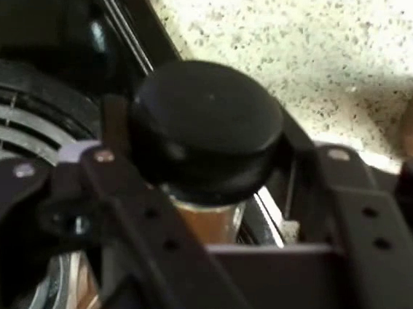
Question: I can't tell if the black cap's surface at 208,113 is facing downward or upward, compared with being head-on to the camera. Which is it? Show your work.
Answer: Normal (right, down, forward): x=0.18, y=-0.70, z=-0.69
Result: Upward

